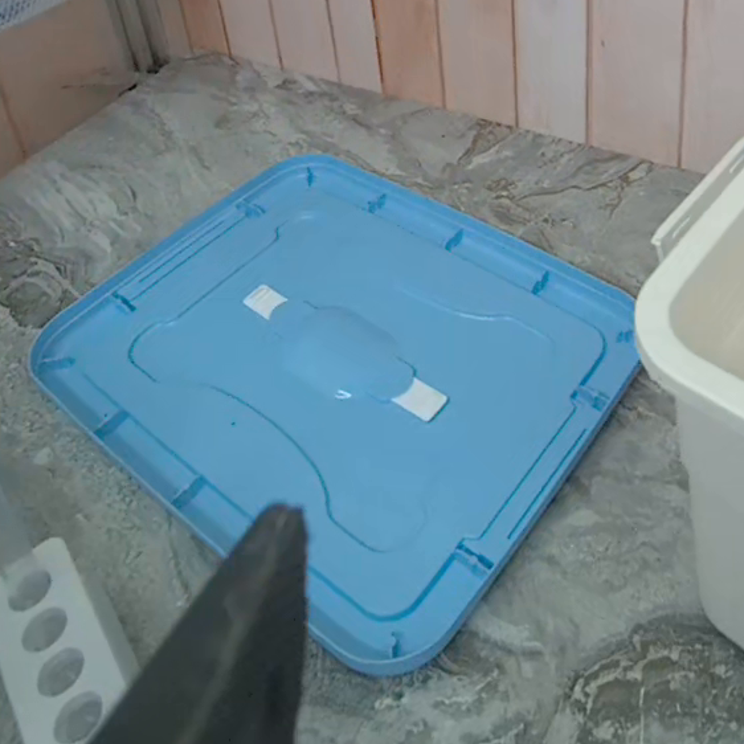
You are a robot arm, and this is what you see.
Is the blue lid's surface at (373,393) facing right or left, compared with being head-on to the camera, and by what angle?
left by 13°

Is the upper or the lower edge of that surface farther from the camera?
the upper edge

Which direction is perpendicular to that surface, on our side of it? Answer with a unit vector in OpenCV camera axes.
(-0.17, -0.67, -0.72)

